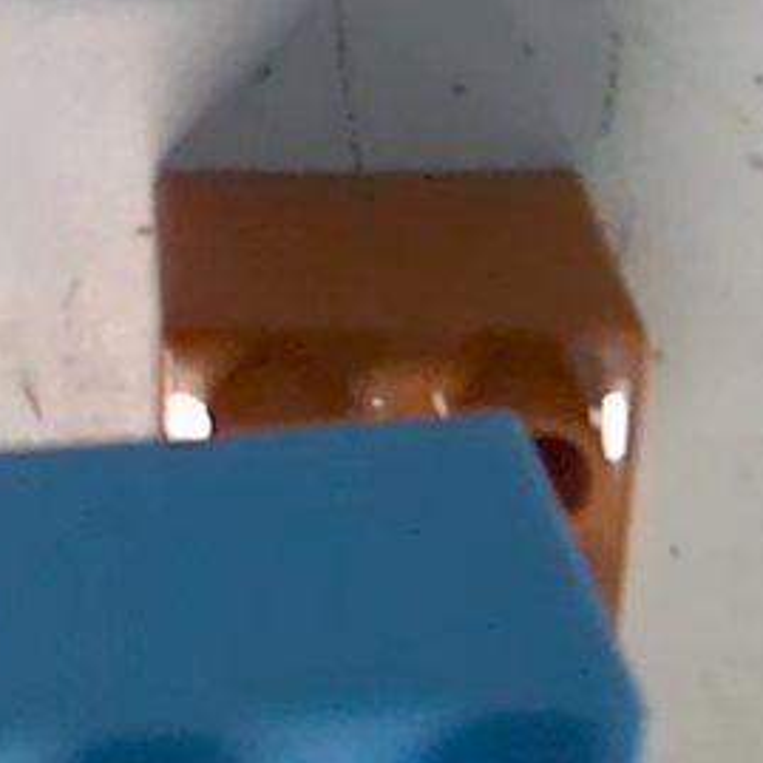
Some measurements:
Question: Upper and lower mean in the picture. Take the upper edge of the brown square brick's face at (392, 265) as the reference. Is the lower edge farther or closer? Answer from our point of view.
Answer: closer

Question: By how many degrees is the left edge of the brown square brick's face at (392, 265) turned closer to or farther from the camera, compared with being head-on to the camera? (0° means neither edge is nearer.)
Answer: 6° closer to the camera

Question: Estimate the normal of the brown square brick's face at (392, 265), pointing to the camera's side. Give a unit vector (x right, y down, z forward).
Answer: (0.06, -0.79, -0.61)

